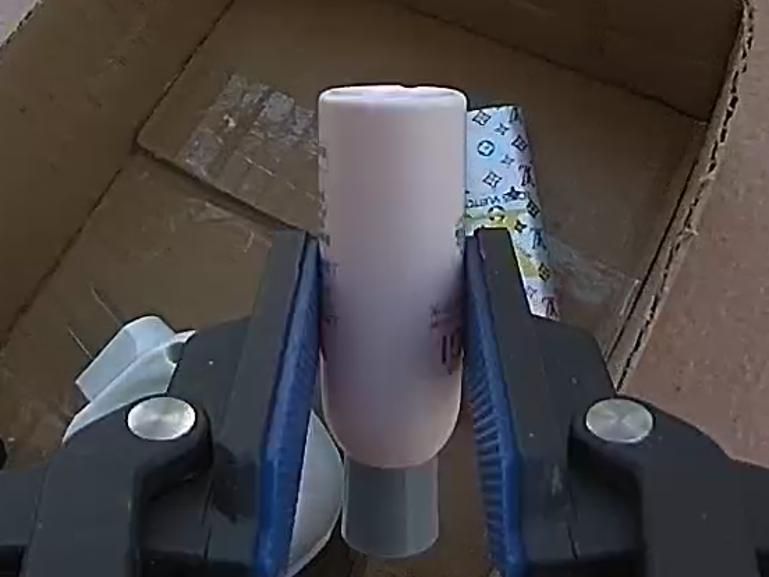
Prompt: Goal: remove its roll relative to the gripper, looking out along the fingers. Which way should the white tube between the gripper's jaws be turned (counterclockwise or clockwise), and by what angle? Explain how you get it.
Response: Ends: upper (397, 85); lower (394, 555)
Axis, lower to upper (right, down, forward): (0.00, -0.94, -0.34)
Fingers: (0.00, -0.53, 0.85)
Result: 0°

